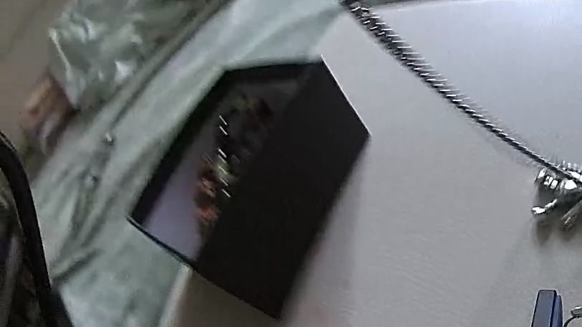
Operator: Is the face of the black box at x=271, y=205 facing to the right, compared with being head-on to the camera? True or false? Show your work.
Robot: Normal (right, down, forward): [0.62, 0.10, -0.78]
Result: true
